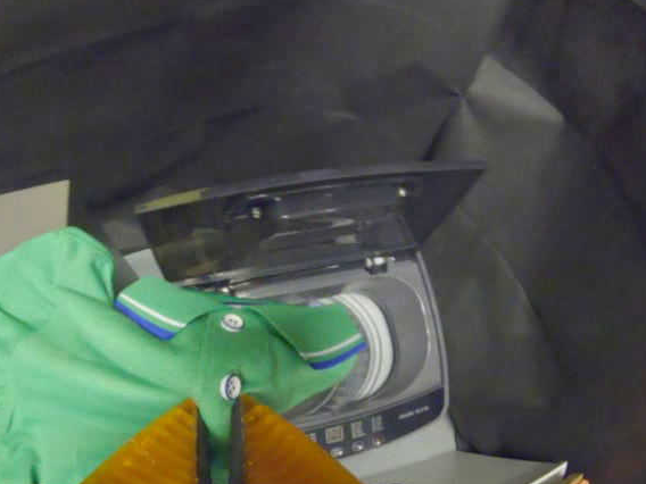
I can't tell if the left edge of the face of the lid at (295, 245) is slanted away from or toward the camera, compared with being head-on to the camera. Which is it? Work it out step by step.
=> Normal (right, down, forward): (0.30, 0.85, -0.43)
Result: toward
